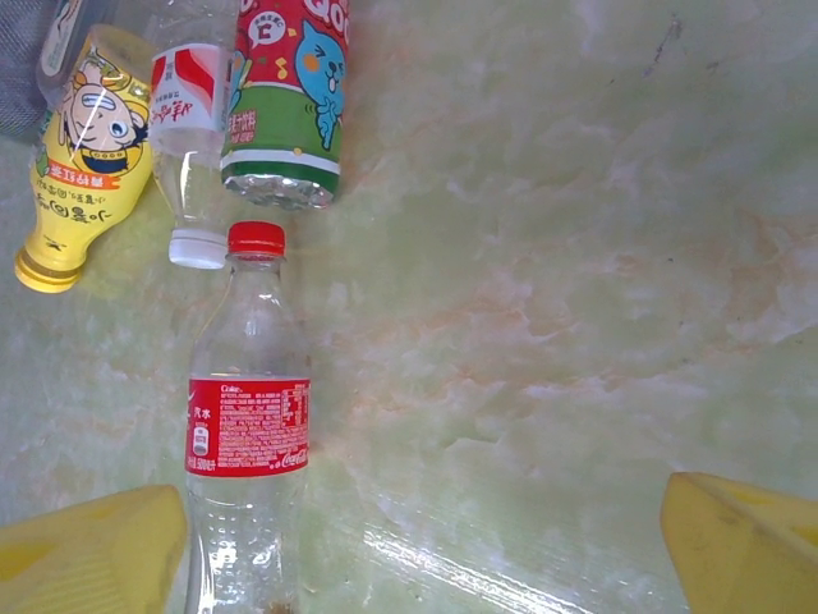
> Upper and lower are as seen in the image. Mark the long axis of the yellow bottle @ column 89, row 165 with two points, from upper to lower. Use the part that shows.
column 132, row 34 and column 47, row 292
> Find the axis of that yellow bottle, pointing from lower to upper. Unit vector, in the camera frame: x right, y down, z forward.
(0.58, -0.63, -0.51)
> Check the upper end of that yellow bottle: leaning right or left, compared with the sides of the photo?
right
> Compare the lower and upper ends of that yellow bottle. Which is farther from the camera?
lower
